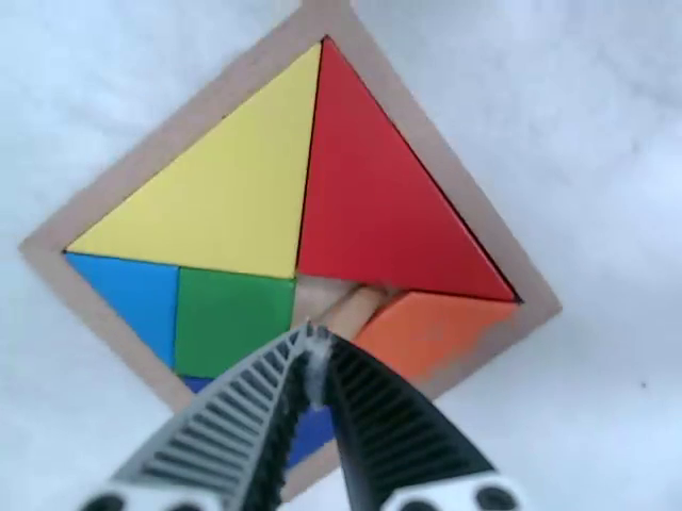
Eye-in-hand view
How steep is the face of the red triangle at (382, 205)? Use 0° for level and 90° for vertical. 1 deg
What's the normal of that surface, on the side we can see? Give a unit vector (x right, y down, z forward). [0.03, 0.19, -0.98]
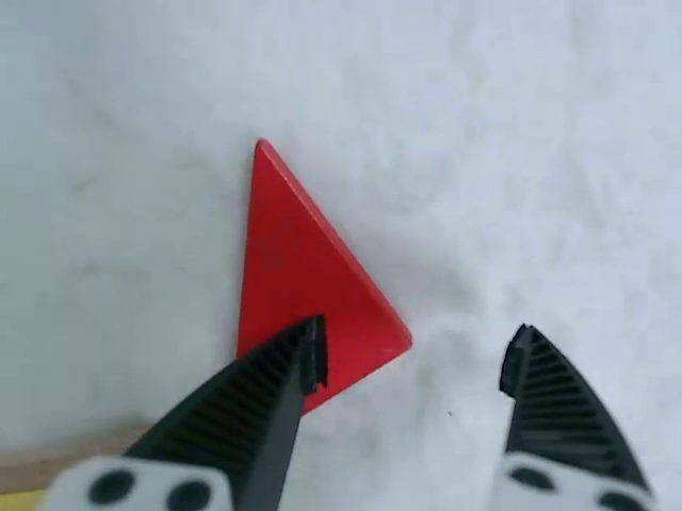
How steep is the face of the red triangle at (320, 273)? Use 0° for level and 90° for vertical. 7 deg
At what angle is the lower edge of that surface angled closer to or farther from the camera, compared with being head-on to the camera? 12 deg farther
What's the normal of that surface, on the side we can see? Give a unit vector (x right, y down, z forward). [-0.13, 0.17, -0.98]
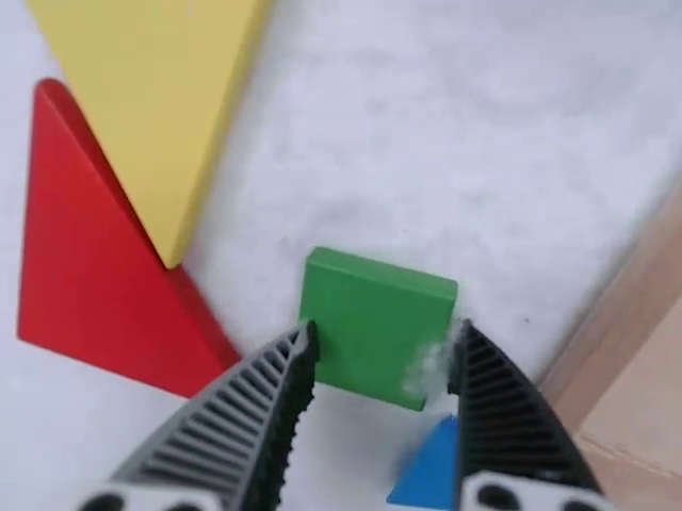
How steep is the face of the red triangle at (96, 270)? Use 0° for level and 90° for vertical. 3 deg
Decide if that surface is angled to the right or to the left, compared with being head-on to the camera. Left
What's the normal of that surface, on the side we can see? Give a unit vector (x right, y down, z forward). [-0.12, 0.38, -0.92]
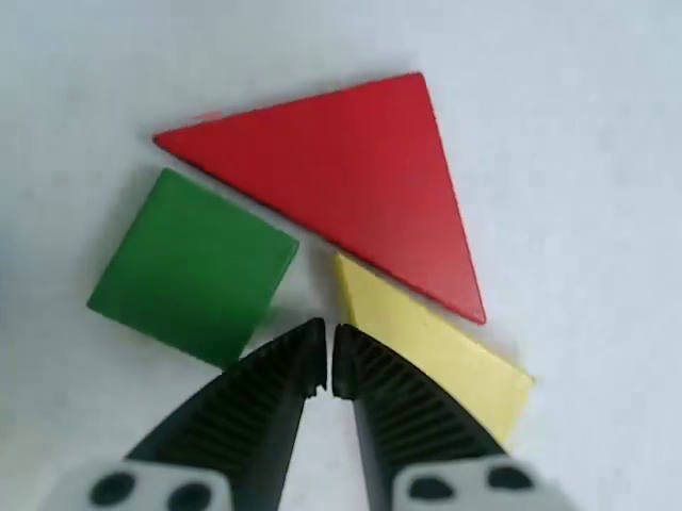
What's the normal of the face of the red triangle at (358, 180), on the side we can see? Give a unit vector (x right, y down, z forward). [0.24, 0.09, -0.97]
